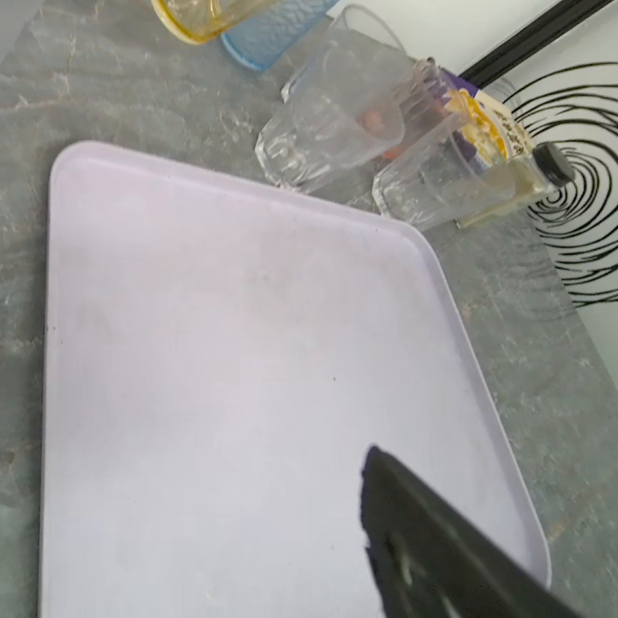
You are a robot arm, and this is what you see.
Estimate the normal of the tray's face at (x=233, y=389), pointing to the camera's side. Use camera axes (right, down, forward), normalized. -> (0.70, -0.32, -0.64)
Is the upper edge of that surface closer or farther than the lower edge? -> Farther
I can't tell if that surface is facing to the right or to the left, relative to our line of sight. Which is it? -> Right
